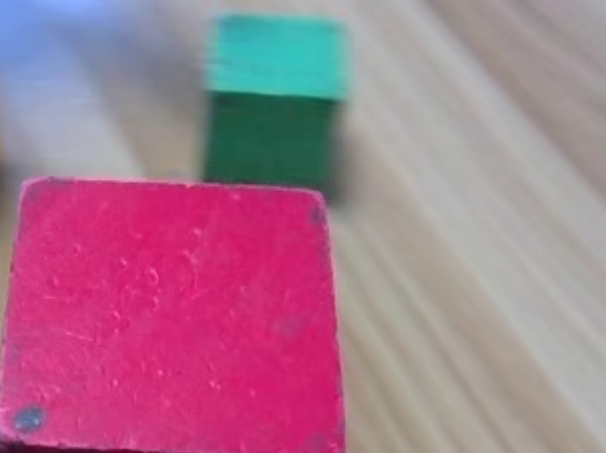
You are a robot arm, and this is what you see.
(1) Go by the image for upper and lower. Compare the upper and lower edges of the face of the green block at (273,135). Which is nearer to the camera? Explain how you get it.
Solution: Normal (right, down, forward): [-0.05, 0.70, -0.71]
Result: upper
